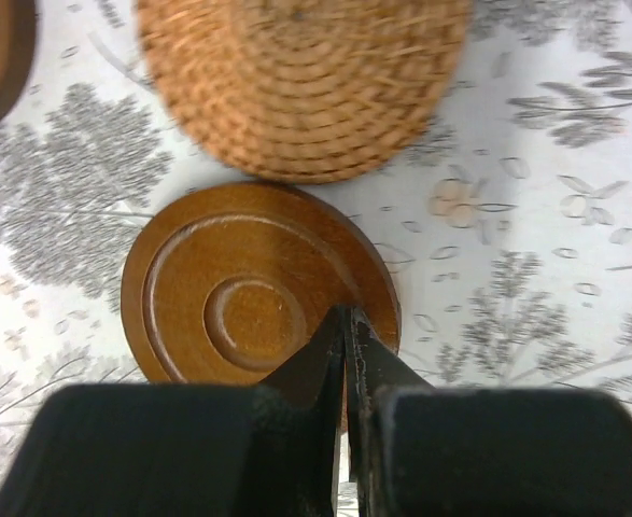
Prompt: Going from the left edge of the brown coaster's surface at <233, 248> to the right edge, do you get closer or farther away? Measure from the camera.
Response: Closer

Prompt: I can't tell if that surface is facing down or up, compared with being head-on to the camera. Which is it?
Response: Down

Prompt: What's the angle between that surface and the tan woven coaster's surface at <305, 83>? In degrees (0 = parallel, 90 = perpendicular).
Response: 2 degrees

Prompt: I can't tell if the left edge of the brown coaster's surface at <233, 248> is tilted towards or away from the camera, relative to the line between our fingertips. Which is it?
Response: Away from the camera

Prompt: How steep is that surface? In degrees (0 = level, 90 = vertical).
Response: 2 degrees

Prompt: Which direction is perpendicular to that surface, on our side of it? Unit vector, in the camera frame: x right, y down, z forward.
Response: [-0.23, 0.25, -0.94]

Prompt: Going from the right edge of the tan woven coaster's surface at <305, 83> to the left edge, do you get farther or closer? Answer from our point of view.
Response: Farther

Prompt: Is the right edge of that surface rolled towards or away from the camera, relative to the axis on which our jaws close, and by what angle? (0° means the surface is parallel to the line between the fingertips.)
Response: 10 degrees towards the camera

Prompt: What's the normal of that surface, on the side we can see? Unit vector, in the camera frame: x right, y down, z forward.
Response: [-0.25, 0.28, -0.93]

